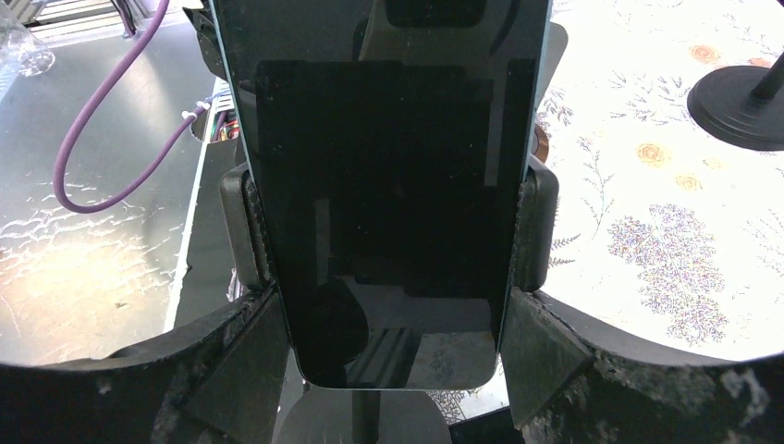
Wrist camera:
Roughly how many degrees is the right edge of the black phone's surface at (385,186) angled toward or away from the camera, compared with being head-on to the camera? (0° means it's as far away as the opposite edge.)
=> Toward by 4 degrees
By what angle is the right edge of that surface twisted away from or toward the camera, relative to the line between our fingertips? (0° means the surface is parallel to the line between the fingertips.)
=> Toward by 2 degrees
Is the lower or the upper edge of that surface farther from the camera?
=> Lower
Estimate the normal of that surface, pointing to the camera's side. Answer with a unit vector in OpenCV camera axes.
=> x=-0.05, y=0.48, z=-0.88
